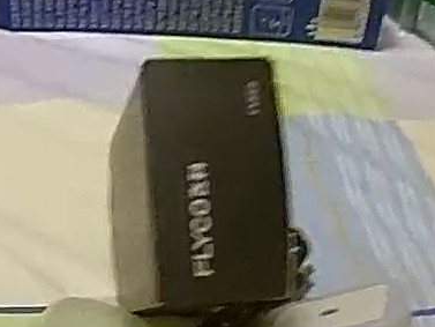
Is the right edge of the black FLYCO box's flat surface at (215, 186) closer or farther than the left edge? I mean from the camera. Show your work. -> Normal (right, down, forward): x=0.15, y=-0.17, z=-0.97
Result: Farther
